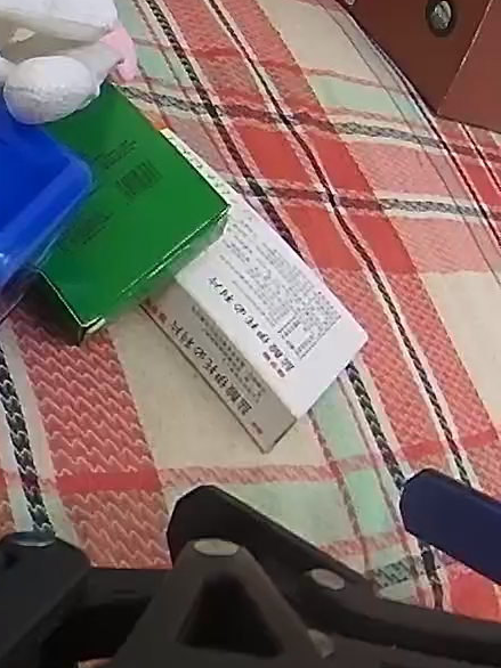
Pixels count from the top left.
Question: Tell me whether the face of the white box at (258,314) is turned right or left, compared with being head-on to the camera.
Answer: right

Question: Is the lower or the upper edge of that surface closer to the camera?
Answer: lower

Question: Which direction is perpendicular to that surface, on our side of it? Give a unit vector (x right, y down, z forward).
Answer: x=0.54, y=-0.61, z=-0.58

